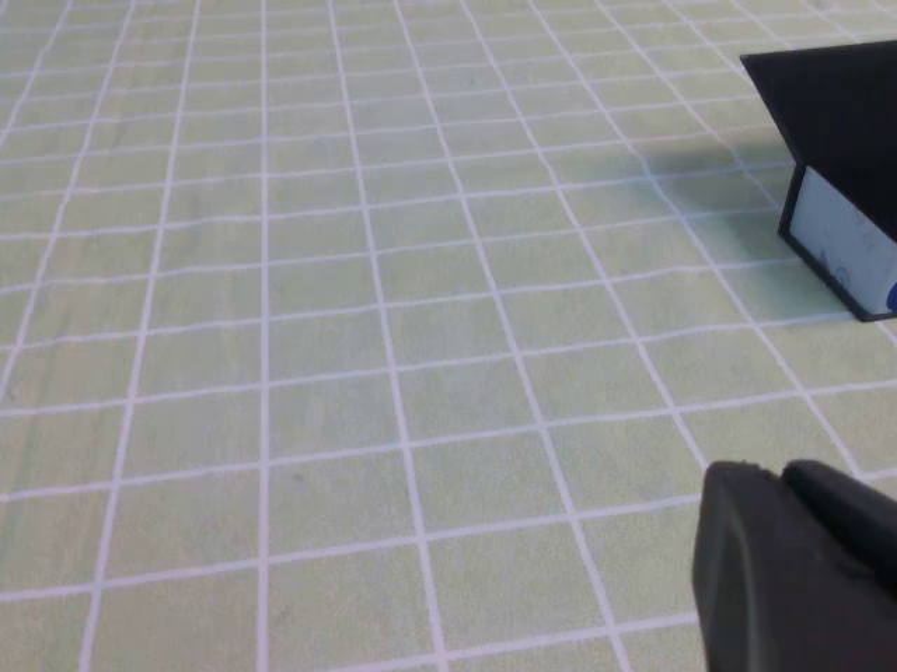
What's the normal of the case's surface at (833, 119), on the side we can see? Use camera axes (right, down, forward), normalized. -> (-0.20, -0.57, -0.80)
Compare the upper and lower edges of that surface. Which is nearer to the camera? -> The lower edge
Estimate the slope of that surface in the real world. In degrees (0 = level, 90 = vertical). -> 18 deg
